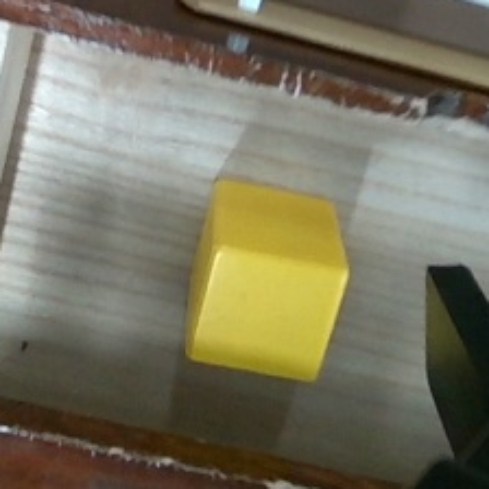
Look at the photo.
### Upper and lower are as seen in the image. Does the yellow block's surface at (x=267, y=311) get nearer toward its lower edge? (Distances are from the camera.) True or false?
false

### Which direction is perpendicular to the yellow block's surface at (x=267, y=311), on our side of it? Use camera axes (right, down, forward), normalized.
(0.00, 0.50, -0.86)

